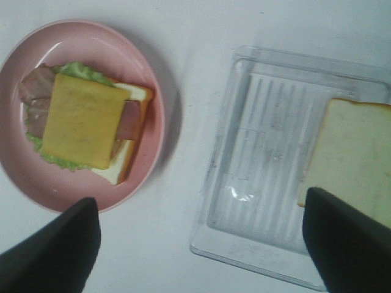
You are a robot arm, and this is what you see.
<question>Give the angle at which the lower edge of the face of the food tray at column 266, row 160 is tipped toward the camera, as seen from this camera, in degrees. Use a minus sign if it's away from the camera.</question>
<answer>-10</answer>
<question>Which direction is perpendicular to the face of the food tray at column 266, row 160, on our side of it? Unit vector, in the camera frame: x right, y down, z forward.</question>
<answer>x=-0.20, y=0.13, z=-0.97</answer>
